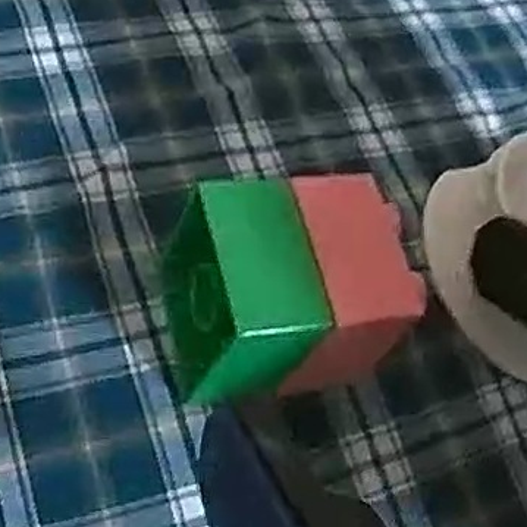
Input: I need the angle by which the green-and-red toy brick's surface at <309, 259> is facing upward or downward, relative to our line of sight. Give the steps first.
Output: Normal (right, down, forward): [0.34, -0.47, -0.82]
Result: 31 degrees up
